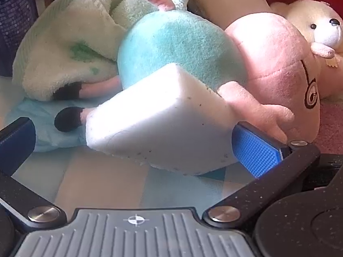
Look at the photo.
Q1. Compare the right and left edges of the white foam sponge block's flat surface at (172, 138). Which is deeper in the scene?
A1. right

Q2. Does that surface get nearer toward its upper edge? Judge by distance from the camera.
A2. yes

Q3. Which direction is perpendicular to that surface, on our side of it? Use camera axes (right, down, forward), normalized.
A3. [0.13, 0.80, -0.59]

